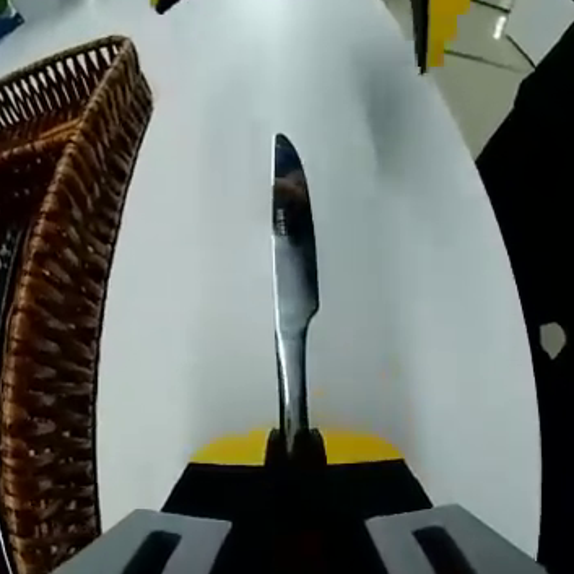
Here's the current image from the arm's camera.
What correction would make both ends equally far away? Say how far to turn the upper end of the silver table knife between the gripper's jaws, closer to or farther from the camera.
Turn it closer to the camera by 25°.
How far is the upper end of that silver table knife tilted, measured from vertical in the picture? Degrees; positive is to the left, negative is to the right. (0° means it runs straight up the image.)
1
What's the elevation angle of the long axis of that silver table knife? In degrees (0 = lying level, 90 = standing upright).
1°.
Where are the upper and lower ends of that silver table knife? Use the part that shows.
(290,133) and (294,454)
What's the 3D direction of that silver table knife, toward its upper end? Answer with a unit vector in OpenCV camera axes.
x=-0.01, y=-0.93, z=0.36
